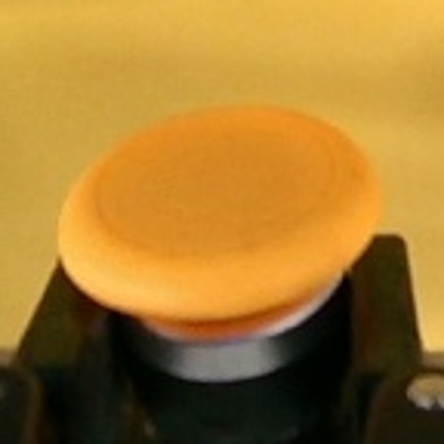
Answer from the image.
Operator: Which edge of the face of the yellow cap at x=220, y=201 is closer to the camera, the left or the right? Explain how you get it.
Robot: Normal (right, down, forward): x=-0.12, y=-0.79, z=-0.60
Result: right
